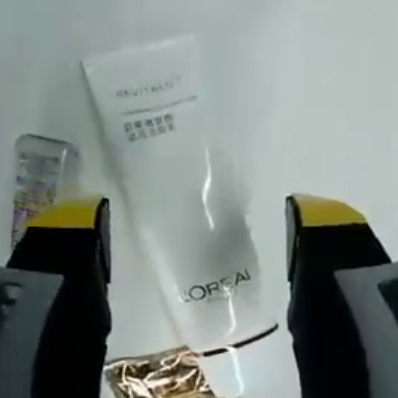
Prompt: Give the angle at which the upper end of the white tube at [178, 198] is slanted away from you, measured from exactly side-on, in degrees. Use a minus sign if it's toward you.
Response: -5

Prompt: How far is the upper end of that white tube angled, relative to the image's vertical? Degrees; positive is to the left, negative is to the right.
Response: 19

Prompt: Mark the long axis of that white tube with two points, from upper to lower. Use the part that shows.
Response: [132, 47] and [234, 343]

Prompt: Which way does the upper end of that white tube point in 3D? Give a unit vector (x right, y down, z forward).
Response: (-0.32, -0.94, -0.09)

